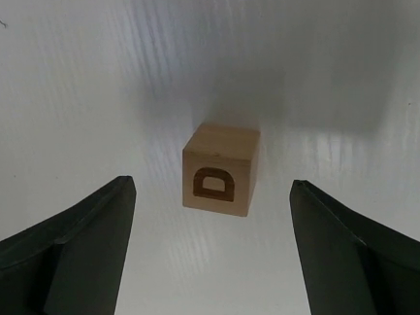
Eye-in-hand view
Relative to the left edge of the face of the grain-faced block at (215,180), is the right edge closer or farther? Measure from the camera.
Closer
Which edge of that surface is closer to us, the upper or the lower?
Upper
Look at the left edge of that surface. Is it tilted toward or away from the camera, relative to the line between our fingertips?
Away
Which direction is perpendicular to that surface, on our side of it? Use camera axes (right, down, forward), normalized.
x=-0.21, y=0.44, z=-0.87
